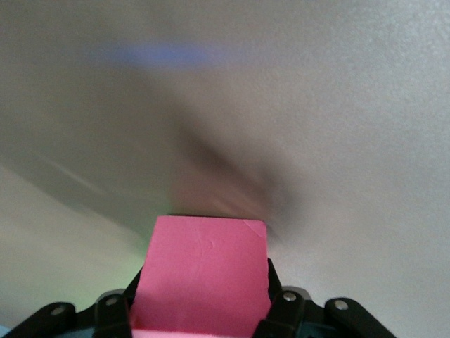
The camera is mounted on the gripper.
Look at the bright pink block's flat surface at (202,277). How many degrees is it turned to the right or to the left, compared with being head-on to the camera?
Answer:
4° left
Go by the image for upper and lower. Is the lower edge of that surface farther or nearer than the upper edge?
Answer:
Nearer
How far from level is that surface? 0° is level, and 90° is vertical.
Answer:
87°
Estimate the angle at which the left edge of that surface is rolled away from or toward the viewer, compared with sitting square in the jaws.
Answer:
0°
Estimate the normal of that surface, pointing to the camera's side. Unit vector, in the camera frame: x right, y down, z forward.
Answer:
[-0.01, -0.76, -0.65]
